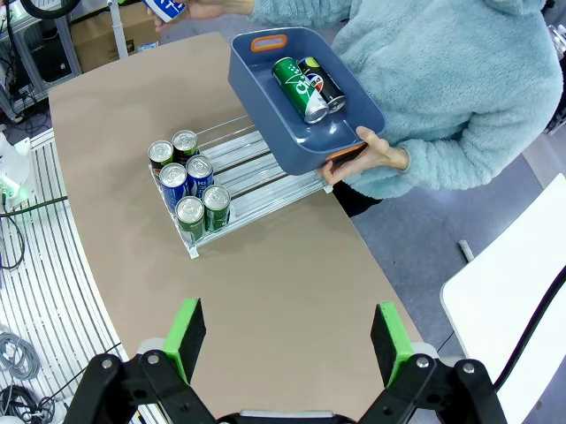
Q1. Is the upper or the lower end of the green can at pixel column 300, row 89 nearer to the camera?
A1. lower

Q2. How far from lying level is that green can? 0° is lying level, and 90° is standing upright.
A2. 3°

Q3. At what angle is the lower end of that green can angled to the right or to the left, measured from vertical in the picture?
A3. 37° right

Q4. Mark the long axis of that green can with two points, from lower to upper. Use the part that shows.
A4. column 321, row 119 and column 277, row 60

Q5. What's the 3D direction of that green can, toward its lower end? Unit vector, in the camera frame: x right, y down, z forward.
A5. [0.50, 0.84, -0.19]

